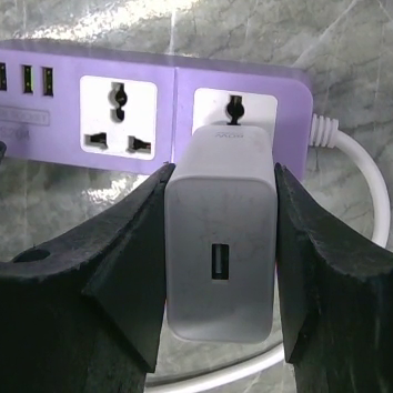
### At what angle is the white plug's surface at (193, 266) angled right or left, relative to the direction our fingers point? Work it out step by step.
Normal (right, down, forward): x=-0.12, y=0.34, z=-0.93
Fingers: x=0.06, y=-0.86, z=0.50
Result: 1 deg left

